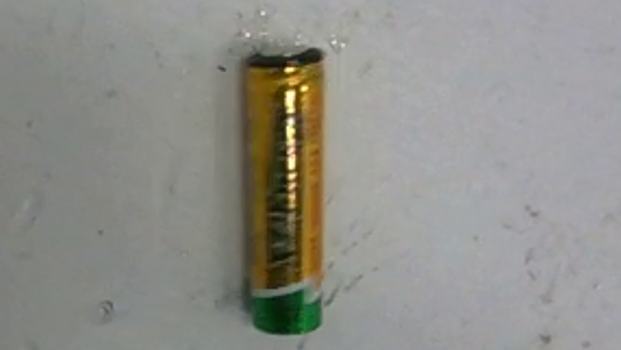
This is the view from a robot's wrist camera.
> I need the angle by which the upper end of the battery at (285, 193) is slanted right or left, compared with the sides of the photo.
Left by 3 degrees.
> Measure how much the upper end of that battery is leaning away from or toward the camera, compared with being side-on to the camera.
Toward by 15 degrees.
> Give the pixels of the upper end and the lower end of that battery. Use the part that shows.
(278, 50) and (292, 333)
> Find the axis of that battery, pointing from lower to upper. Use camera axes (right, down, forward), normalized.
[-0.06, -0.97, -0.24]
